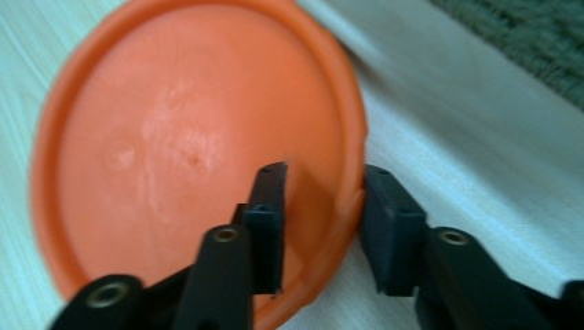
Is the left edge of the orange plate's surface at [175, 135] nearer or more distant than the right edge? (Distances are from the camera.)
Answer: More distant
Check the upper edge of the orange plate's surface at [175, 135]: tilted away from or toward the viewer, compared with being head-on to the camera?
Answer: Away
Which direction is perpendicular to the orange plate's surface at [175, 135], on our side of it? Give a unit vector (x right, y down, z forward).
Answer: (-0.21, -0.17, -0.96)
